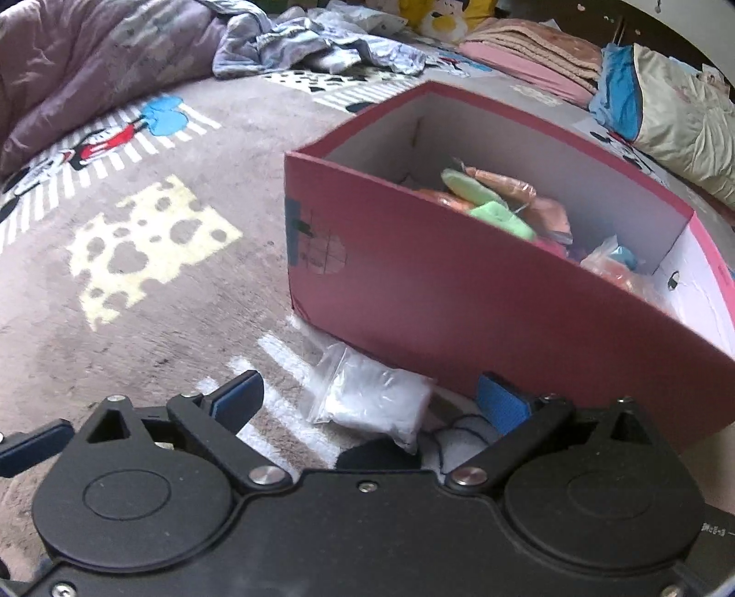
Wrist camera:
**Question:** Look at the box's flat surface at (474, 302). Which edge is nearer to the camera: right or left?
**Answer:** Right

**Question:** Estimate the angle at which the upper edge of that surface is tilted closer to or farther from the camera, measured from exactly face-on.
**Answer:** Closer by 42°

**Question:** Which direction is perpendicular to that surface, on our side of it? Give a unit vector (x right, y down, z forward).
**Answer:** x=-0.45, y=0.64, z=-0.62

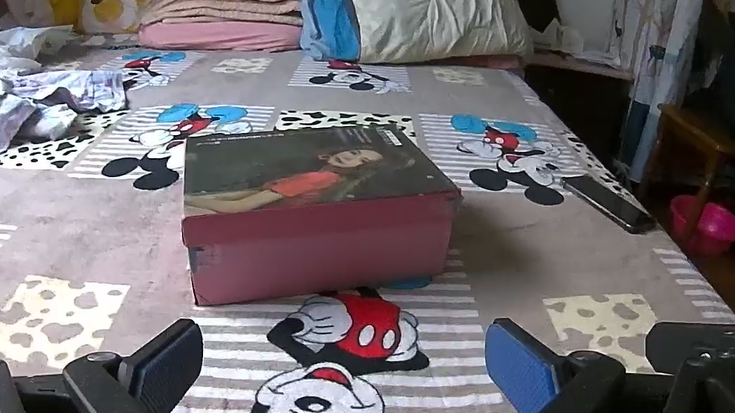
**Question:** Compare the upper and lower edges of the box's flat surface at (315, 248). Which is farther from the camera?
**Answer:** Lower

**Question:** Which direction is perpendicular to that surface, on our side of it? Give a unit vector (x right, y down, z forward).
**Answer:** x=0.28, y=0.46, z=-0.84

